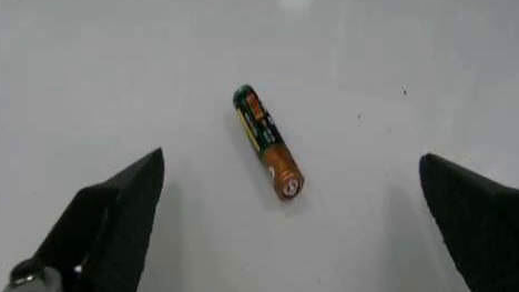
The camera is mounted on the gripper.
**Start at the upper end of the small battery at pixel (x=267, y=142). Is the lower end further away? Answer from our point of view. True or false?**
False

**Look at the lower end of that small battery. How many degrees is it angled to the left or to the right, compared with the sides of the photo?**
28° right

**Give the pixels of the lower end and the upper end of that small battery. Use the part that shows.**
(x=296, y=195) and (x=238, y=88)

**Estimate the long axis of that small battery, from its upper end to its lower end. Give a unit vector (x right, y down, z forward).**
x=0.48, y=0.68, z=-0.56

